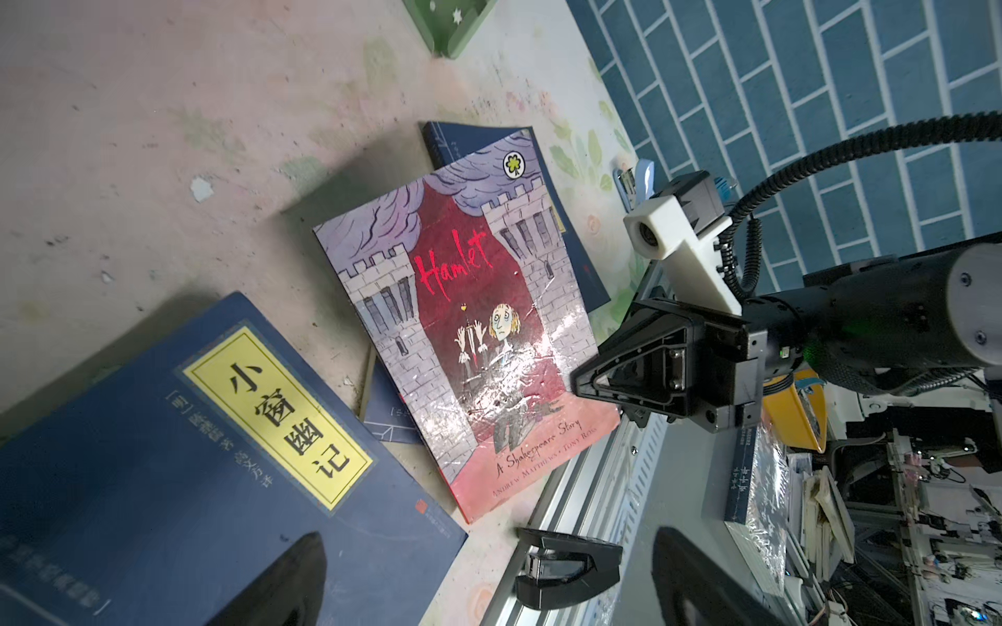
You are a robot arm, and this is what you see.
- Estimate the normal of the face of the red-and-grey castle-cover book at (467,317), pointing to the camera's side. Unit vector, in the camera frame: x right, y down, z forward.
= [0.37, 0.09, -0.93]
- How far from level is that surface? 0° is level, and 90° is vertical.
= 28°
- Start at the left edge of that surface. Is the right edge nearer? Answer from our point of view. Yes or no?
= no
